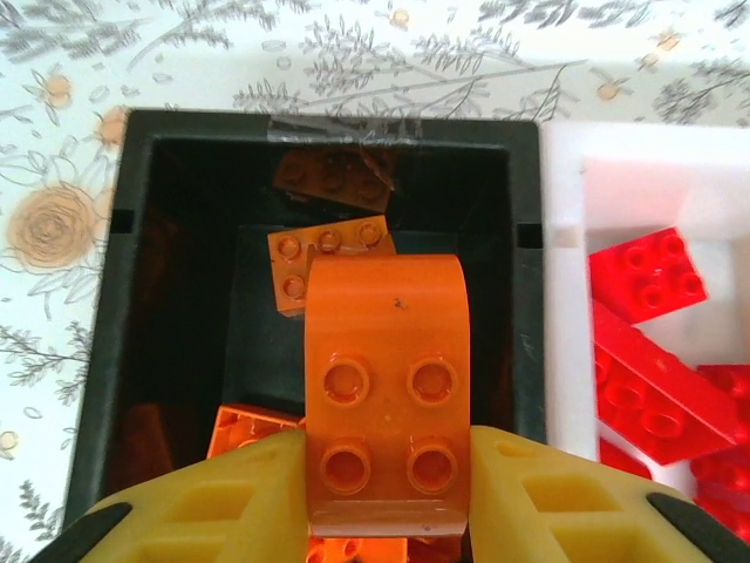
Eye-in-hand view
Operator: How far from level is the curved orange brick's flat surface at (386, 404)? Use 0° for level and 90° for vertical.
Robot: 11 deg
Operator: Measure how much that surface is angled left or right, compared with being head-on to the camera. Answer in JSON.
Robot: {"direction": "right", "degrees": 1}
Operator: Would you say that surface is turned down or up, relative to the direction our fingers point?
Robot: up
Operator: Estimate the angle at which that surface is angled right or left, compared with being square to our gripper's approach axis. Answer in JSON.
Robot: {"direction": "right", "degrees": 1}
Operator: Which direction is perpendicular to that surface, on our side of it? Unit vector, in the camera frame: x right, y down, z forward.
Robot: (-0.01, 0.00, -1.00)
